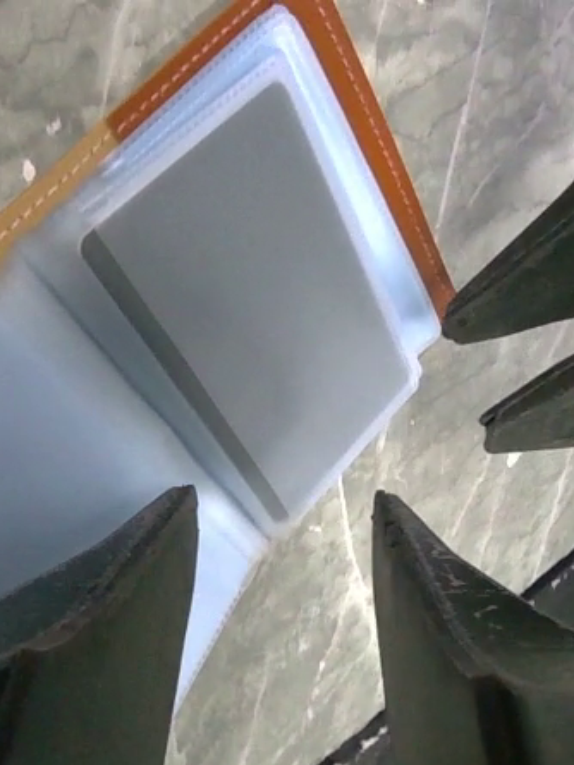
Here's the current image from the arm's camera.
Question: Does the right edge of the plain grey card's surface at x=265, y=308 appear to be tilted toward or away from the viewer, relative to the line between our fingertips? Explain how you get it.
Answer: Normal (right, down, forward): x=0.66, y=0.22, z=-0.72
Line between the fingertips: x=1.00, y=0.01, z=-0.04
Result: away

